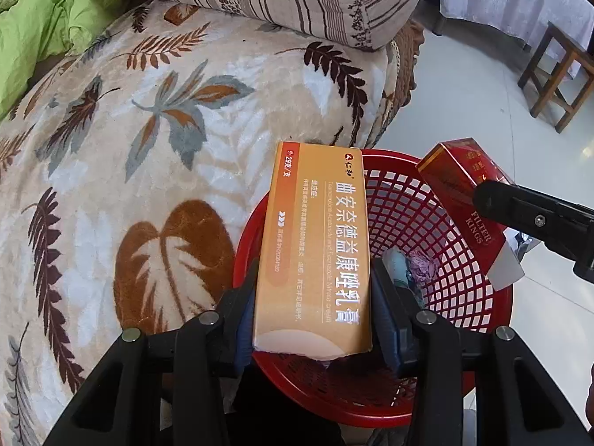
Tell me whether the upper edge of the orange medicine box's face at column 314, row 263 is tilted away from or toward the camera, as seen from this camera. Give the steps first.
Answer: Normal (right, down, forward): [0.08, -0.48, -0.88]
Result: Away from the camera
